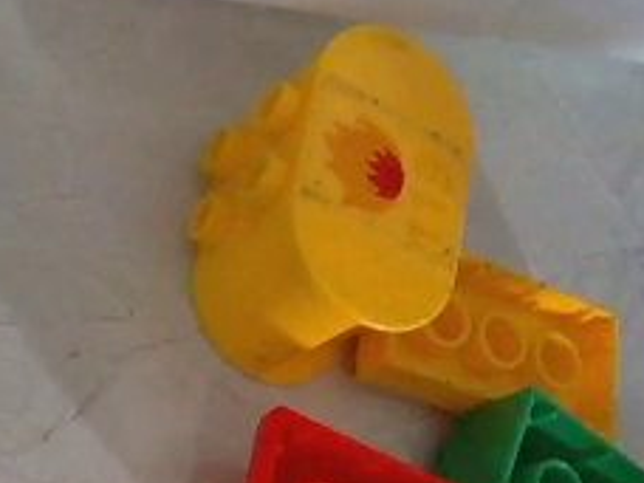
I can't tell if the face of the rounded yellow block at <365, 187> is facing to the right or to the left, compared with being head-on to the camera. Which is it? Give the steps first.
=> Normal (right, down, forward): [0.62, -0.40, -0.67]
Result: Right
